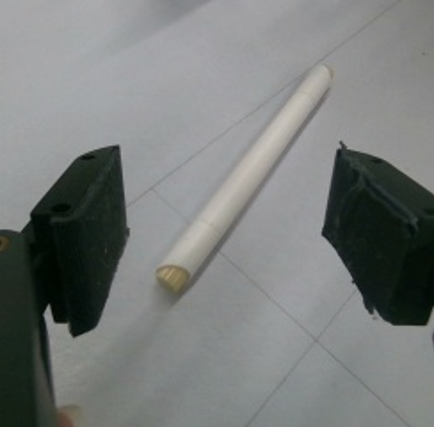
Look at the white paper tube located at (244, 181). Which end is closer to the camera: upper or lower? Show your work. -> Ends: upper (328, 68); lower (166, 285)
Axis, lower to upper (right, down, forward): [0.53, -0.71, 0.47]
Result: the lower end
